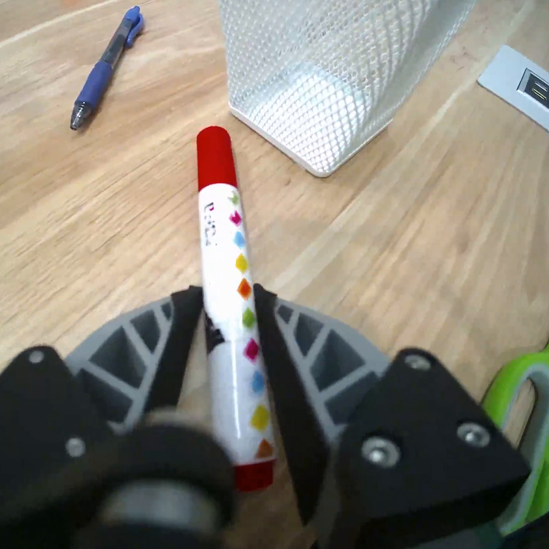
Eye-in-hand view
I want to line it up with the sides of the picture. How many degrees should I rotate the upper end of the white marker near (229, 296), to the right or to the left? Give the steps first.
Ends: upper (212, 126); lower (250, 491)
Result: Turn it 6 degrees right
